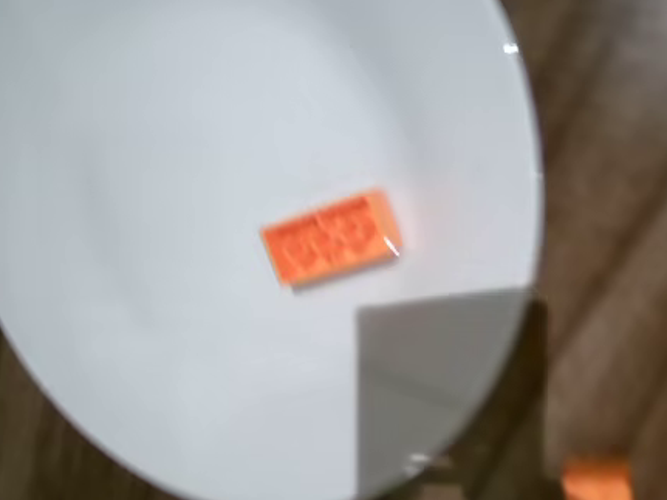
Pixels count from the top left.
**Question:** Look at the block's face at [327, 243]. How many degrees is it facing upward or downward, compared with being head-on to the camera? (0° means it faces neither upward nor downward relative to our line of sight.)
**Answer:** Downward by 3 degrees.

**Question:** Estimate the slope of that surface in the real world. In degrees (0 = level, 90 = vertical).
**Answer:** 5 degrees.

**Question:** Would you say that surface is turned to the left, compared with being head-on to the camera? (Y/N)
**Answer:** Y

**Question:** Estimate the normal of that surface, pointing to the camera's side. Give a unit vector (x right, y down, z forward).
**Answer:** [-0.43, 0.06, -0.90]

